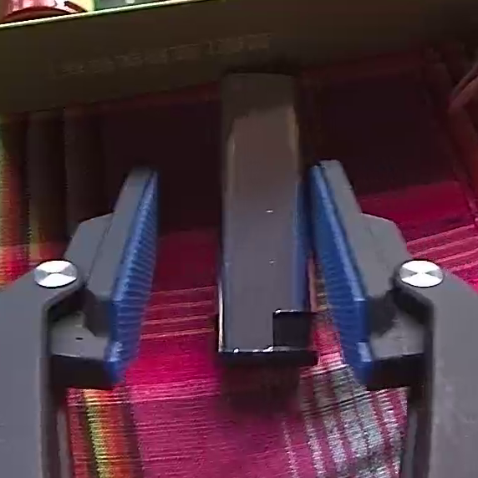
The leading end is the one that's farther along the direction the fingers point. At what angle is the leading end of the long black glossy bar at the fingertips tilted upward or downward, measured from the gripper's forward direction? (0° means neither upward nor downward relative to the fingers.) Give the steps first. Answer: Ends: upper <258, 73>; lower <265, 365>
Axis, lower to upper (right, down, forward): (0.00, -0.95, 0.33)
Fingers: (-0.02, -0.60, 0.80)
Result: 34 degrees up
